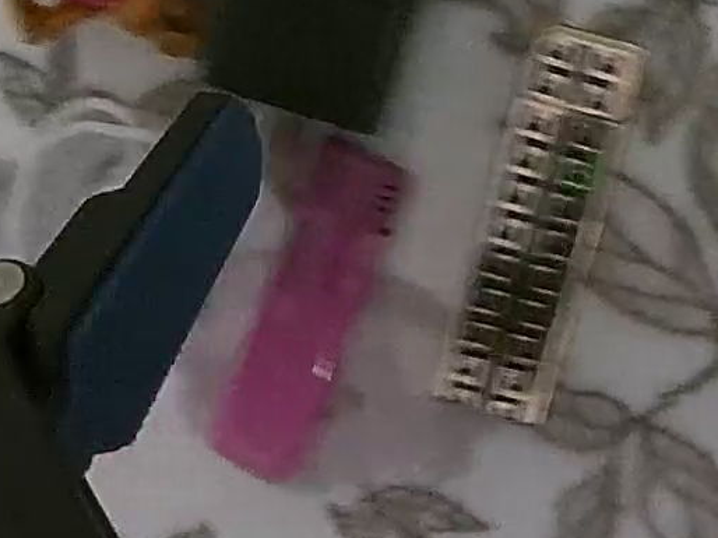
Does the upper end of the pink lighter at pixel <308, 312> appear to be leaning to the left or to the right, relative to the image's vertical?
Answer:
To the right.
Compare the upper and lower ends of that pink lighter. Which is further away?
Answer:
The lower end.
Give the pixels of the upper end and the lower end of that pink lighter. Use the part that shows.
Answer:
<373, 150> and <249, 472>
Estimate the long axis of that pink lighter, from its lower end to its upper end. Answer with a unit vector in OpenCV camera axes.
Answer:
(0.37, -0.90, -0.25)
